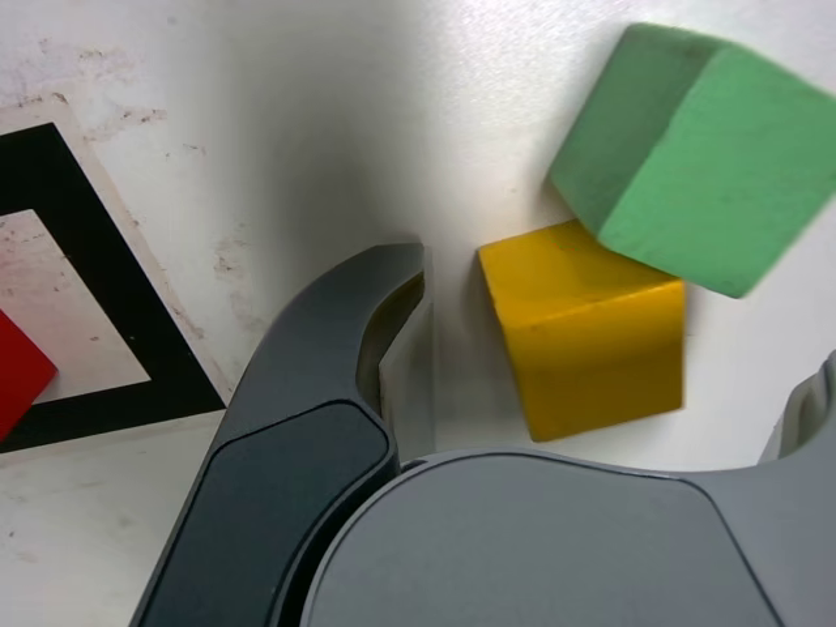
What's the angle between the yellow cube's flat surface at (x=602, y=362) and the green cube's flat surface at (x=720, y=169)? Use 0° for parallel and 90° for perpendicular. 2 degrees.
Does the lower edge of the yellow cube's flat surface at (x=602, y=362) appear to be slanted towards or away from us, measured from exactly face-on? Away from us.
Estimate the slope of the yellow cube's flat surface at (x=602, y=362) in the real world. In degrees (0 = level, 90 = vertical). 4 degrees.
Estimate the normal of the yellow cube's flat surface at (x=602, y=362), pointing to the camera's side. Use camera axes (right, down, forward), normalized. [0.02, 0.52, -0.85]
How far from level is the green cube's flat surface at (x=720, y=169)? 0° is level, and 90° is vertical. 5 degrees.
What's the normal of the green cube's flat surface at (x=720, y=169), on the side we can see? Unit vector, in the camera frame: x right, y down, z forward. [-0.02, 0.53, -0.85]
